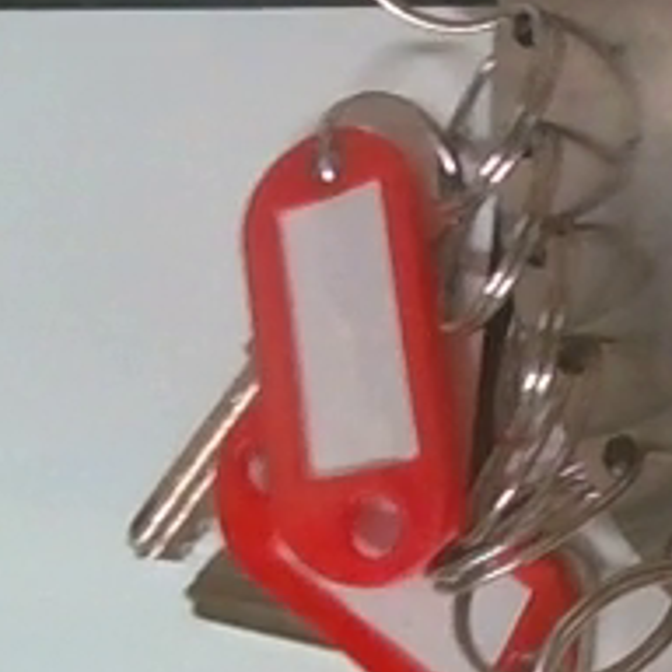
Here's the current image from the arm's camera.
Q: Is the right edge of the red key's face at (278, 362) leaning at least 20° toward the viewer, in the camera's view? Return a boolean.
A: true
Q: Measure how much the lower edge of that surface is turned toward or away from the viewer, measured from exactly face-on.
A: 6° toward
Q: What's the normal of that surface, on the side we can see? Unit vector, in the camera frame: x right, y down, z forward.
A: (-0.59, -0.10, -0.80)
